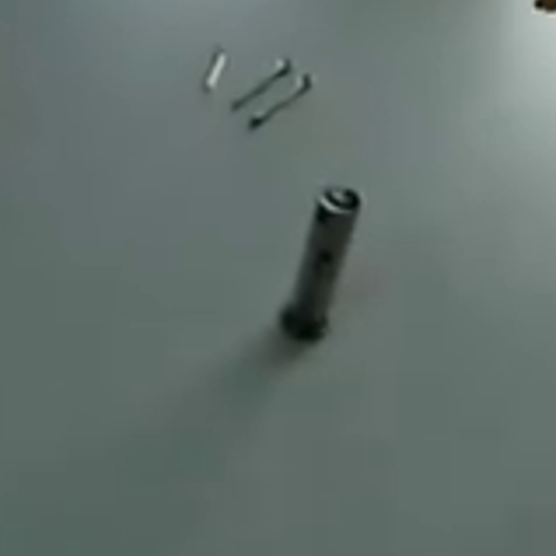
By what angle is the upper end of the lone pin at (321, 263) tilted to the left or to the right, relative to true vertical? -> 0 degrees
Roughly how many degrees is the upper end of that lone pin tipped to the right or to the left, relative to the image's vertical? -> To the right by 17 degrees
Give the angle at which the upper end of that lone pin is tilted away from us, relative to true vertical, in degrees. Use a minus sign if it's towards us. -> 1
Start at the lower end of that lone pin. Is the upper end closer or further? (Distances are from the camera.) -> Closer
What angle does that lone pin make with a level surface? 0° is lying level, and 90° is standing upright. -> 88 degrees
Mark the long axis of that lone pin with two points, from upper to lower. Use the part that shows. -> (344, 185) and (297, 341)
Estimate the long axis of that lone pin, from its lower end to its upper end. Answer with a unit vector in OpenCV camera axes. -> x=0.16, y=-0.66, z=-0.73
